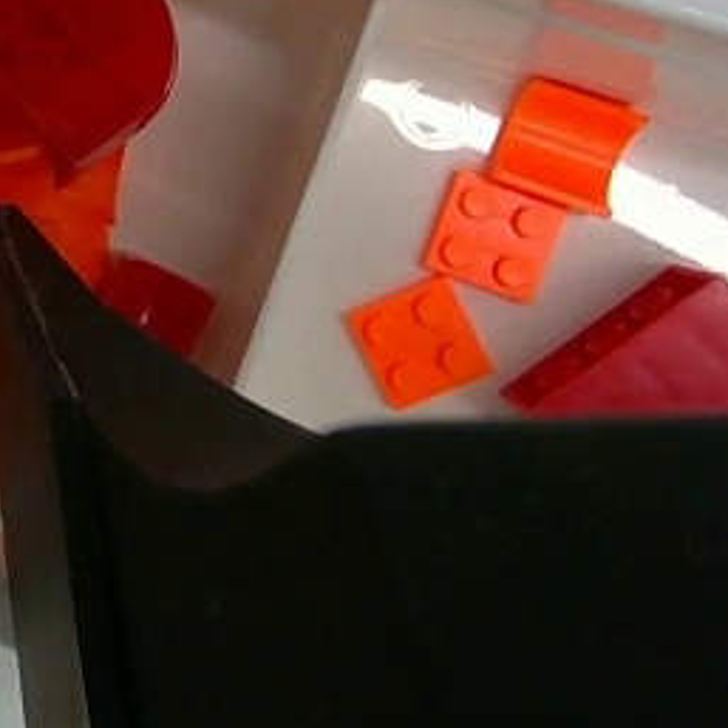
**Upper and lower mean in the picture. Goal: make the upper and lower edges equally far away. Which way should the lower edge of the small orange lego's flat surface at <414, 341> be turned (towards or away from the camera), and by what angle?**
Turn it 7° towards the camera

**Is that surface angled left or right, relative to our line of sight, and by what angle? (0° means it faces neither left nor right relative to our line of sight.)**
8° right

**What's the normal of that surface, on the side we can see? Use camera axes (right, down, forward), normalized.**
x=0.10, y=0.14, z=-0.98

